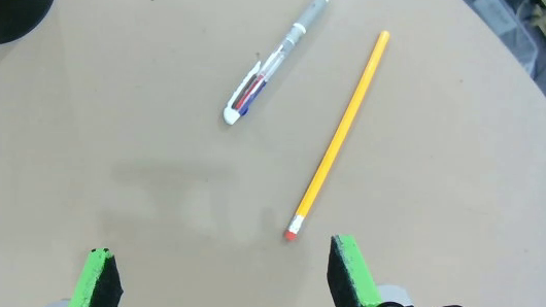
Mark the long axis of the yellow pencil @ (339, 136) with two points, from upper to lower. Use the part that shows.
(386, 31) and (287, 239)
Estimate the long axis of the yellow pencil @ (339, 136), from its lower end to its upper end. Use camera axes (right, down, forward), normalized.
(0.46, -0.85, 0.26)
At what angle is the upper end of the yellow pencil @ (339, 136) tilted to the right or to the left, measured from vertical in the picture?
right by 25°
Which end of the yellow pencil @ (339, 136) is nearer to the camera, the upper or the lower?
lower
